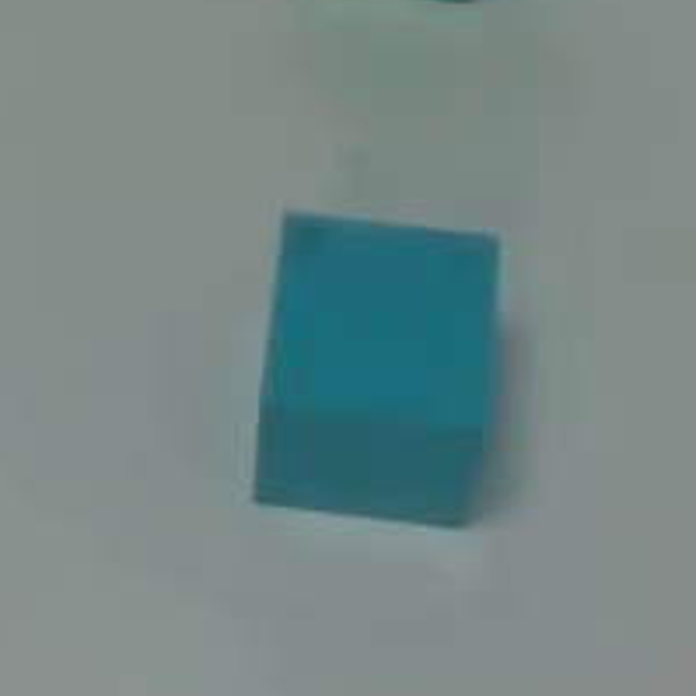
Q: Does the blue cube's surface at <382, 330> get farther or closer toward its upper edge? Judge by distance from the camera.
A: farther
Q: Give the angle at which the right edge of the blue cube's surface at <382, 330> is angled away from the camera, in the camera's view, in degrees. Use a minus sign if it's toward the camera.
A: 5
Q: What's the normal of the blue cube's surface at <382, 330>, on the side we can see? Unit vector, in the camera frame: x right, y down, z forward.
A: x=0.07, y=-0.49, z=-0.87
